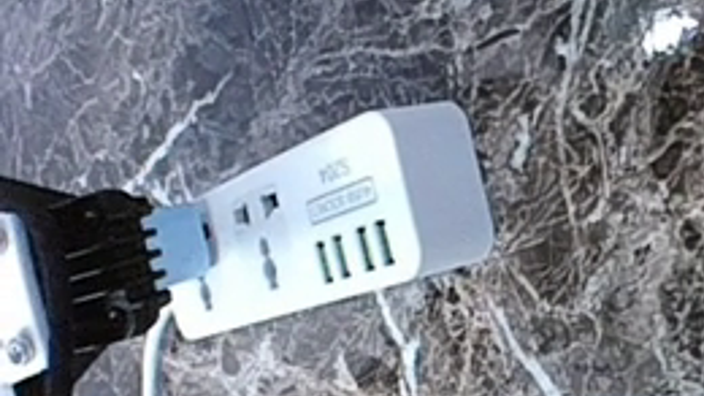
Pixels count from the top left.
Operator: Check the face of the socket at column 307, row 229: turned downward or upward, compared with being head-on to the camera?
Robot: Down
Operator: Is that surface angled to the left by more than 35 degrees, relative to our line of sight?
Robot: Yes
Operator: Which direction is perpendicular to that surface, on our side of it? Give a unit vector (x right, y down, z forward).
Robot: [-0.77, 0.15, -0.62]
